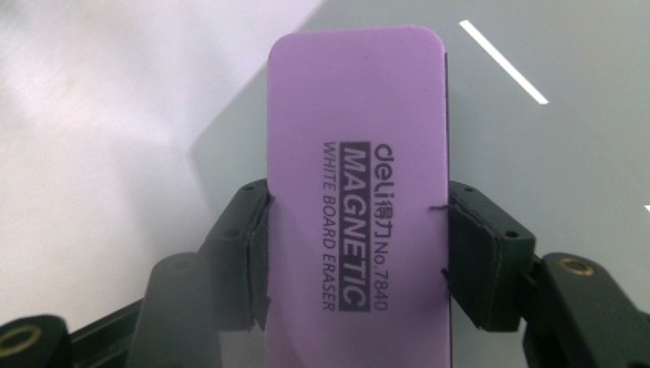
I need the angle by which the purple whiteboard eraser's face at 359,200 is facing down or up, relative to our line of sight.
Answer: 2° up
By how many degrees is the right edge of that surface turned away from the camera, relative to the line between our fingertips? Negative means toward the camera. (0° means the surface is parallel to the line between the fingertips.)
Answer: -7
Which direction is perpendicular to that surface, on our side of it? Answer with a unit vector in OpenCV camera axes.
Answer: (-0.11, -0.09, -0.99)
